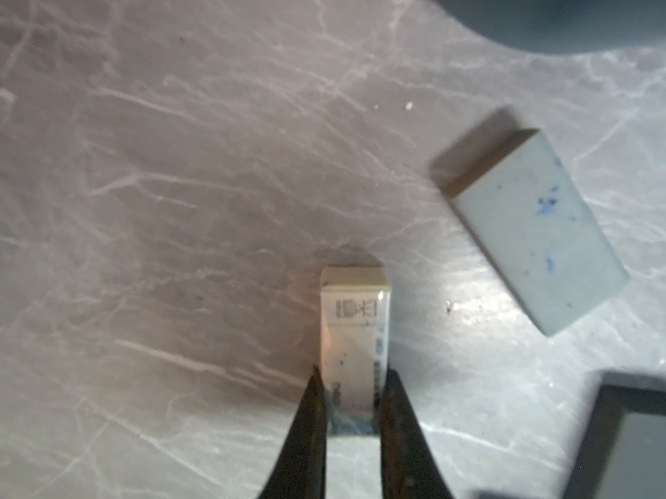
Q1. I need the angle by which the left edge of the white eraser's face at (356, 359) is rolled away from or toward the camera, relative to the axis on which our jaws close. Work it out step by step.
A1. Normal (right, down, forward): (-0.11, 0.26, -0.96)
Line between the fingertips: (1.00, 0.00, -0.07)
Result: 2° away from the camera.

